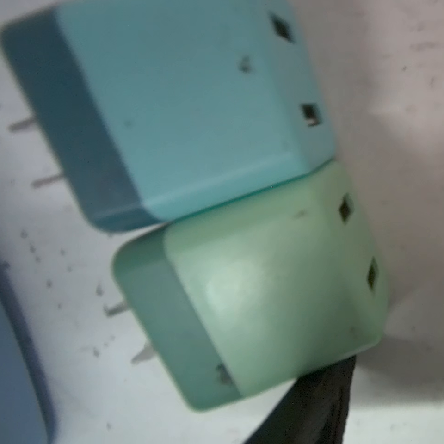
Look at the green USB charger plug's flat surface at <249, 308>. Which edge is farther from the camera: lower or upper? Lower.
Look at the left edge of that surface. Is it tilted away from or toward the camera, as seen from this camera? Away.
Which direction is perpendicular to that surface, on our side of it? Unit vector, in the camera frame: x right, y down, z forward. (-0.46, 0.32, -0.83)
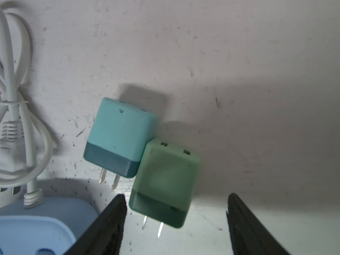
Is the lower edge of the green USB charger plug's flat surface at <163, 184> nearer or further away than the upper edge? Further away.
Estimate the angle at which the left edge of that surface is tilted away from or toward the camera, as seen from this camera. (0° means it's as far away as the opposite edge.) 5° away.
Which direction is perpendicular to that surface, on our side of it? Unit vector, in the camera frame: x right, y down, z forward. (-0.05, 0.10, -0.99)
